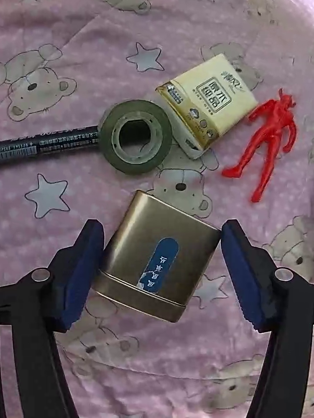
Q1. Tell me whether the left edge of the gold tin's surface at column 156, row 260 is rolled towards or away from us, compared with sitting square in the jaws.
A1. Towards.

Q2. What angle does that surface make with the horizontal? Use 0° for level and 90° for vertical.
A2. 10°.

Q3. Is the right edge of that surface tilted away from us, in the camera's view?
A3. Yes.

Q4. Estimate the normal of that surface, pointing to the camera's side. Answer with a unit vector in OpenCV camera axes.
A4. x=0.15, y=0.04, z=-0.99

